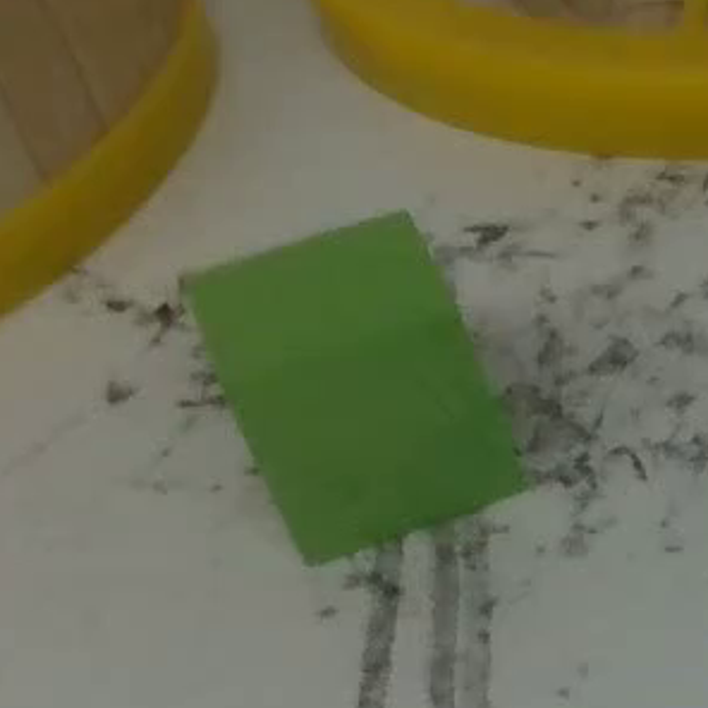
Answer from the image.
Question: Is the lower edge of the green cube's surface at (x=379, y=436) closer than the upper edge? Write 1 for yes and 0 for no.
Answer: 0

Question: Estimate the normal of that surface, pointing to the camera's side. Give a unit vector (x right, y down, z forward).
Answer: (0.08, 0.48, -0.87)

